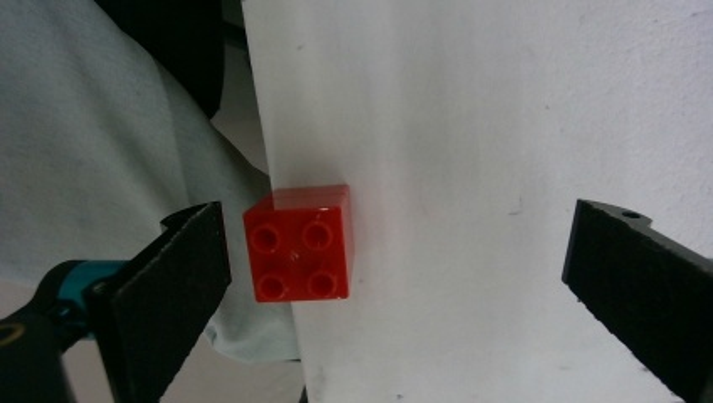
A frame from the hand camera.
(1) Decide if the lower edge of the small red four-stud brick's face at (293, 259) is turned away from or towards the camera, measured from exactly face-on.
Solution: away
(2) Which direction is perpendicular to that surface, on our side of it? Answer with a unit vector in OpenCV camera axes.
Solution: [-0.02, 0.19, -0.98]
